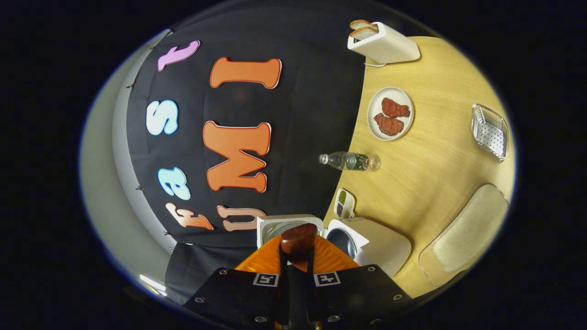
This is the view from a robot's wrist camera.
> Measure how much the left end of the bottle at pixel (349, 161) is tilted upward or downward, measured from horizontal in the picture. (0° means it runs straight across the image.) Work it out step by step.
Ends: left (318, 158); right (380, 164)
Result: 5 degrees up.
